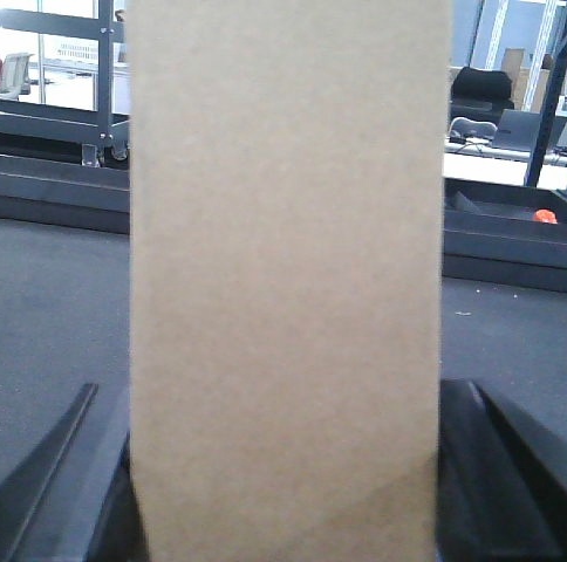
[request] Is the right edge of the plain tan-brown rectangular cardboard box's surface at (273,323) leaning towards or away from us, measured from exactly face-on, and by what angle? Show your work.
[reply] Normal (right, down, forward): (0.01, 0.05, -1.00)
Result: 0 degrees
